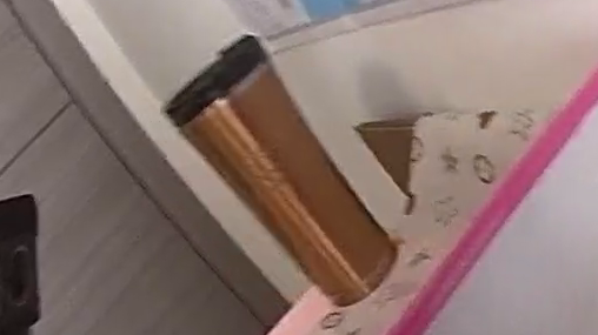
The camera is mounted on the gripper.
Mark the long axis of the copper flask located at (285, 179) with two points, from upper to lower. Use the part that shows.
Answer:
(201, 66) and (374, 290)
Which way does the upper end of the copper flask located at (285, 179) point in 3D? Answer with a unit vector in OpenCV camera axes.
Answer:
x=-0.59, y=-0.75, z=-0.29
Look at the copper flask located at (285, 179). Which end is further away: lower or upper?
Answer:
the lower end
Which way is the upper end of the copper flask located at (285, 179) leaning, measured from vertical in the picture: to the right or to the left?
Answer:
to the left
